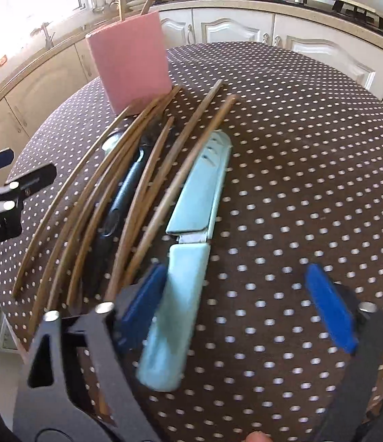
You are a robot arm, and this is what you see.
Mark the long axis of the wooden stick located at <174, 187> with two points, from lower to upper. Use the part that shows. <125, 287> and <234, 94>
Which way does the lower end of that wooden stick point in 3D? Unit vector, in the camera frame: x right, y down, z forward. (-0.40, 0.85, -0.34)
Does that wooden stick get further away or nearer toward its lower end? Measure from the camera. Nearer.
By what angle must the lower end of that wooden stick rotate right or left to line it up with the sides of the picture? Turn it 30 degrees right.
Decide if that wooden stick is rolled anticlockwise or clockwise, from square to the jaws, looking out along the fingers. Clockwise.
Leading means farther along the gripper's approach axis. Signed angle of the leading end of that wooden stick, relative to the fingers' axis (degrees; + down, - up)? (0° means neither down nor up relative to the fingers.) -46
